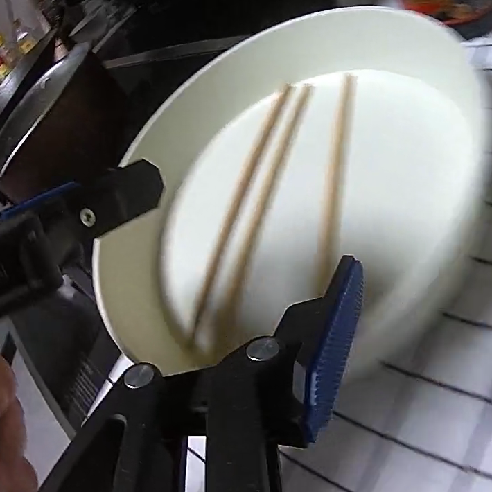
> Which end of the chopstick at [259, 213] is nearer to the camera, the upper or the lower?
the lower end
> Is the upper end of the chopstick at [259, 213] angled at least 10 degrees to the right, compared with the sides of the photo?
yes
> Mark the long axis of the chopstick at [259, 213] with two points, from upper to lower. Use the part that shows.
[310, 84] and [219, 344]
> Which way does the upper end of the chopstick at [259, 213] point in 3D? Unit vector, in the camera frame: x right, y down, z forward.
x=0.32, y=-0.89, z=0.31
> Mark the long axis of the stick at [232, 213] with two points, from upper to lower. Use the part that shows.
[289, 83] and [188, 347]
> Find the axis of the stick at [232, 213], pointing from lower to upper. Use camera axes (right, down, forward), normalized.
x=0.33, y=-0.90, z=0.29
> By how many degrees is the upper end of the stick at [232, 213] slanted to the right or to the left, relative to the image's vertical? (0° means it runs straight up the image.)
to the right by 21 degrees
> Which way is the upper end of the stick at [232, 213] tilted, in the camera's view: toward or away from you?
away from me
